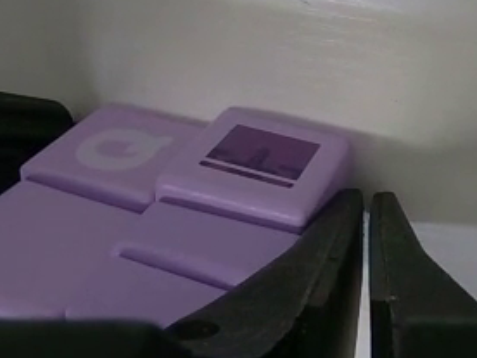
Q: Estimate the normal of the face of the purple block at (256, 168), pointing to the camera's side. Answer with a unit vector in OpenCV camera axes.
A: [-0.02, -0.80, -0.60]
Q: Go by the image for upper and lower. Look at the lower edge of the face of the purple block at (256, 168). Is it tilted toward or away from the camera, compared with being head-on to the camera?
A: Toward.
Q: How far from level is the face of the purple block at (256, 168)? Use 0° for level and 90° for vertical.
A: 87 deg.
